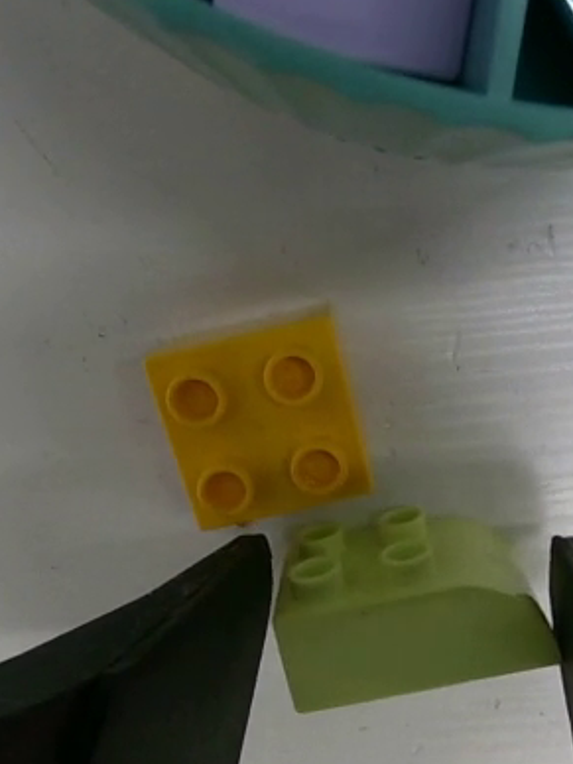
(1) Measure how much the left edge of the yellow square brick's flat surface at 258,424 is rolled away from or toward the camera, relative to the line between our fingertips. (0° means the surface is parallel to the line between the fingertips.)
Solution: 4° toward
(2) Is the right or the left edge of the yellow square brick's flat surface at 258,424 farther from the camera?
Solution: left
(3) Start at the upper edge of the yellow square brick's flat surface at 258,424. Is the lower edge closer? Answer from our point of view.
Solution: no
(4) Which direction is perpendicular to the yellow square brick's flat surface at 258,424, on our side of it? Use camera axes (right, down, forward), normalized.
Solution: x=-0.11, y=0.21, z=-0.97
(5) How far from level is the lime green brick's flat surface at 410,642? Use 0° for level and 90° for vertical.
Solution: 4°
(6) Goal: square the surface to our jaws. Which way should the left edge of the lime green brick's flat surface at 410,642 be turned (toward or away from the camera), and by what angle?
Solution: turn it 2° away from the camera
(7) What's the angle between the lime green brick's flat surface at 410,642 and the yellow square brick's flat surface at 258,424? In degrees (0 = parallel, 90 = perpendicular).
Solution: 3°
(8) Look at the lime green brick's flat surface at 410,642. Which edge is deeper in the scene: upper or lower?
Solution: lower
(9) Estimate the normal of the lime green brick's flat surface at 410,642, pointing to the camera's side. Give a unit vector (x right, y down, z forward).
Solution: x=-0.14, y=0.26, z=-0.96
